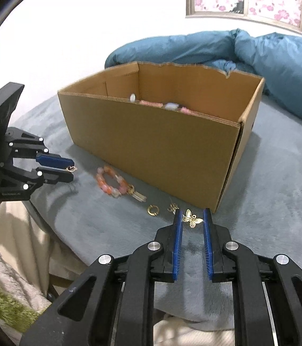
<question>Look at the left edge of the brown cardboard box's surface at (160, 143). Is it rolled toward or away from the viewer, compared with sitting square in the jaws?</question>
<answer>Away.</answer>
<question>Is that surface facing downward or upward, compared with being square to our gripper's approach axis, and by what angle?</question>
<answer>33 degrees down.</answer>
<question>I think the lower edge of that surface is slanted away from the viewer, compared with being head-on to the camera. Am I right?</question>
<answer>Yes.</answer>
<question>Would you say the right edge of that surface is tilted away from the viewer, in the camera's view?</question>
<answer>No.</answer>
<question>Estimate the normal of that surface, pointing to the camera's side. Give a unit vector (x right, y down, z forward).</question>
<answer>[-0.58, 0.66, -0.48]</answer>
